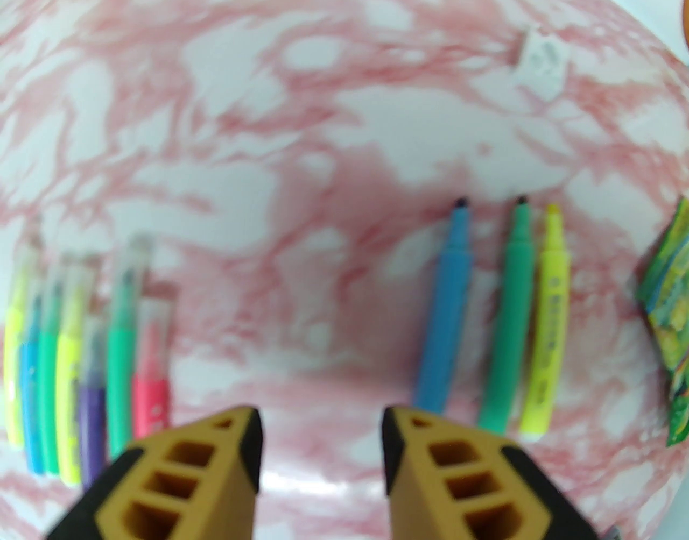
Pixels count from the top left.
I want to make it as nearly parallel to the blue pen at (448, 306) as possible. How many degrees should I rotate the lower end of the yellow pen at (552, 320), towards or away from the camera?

turn it 2° towards the camera

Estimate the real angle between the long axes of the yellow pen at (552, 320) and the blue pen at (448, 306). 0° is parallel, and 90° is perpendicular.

5°

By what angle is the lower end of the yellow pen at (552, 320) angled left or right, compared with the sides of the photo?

5° left

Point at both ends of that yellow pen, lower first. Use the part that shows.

(533, 433) and (553, 205)

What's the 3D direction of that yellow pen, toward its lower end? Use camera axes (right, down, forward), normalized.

x=-0.11, y=0.99, z=-0.11

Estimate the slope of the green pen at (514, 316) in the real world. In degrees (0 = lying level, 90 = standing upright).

2°

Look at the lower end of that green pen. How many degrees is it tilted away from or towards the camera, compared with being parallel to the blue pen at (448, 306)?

1° towards

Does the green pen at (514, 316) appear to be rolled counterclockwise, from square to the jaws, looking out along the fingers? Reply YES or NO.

NO

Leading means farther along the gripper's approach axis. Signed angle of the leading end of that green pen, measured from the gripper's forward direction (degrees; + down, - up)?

-53

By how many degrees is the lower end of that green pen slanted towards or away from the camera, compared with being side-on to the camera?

3° towards

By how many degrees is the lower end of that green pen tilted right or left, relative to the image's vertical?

7° left

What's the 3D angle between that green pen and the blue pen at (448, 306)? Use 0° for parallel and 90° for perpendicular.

3°

